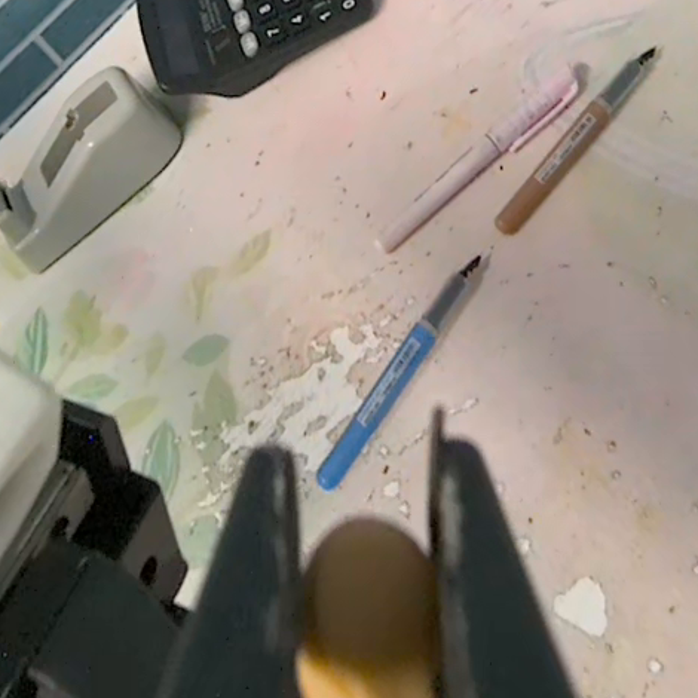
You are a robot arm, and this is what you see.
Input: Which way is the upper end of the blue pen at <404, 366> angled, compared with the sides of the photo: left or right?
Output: Right.
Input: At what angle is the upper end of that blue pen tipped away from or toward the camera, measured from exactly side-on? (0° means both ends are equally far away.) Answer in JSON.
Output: {"direction": "away", "degrees": 5}
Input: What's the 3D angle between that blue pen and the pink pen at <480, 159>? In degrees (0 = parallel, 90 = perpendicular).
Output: 17 degrees.
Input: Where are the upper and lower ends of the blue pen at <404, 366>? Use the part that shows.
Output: <481, 253> and <321, 487>
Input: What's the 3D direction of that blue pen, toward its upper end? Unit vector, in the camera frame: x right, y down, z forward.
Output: [0.63, -0.77, 0.07]
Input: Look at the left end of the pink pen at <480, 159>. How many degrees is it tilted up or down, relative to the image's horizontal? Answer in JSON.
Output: {"direction": "down", "degrees": 40}
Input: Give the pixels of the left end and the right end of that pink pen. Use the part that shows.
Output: <378, 244> and <581, 74>
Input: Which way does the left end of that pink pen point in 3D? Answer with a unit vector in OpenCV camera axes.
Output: [-0.80, 0.59, 0.10]
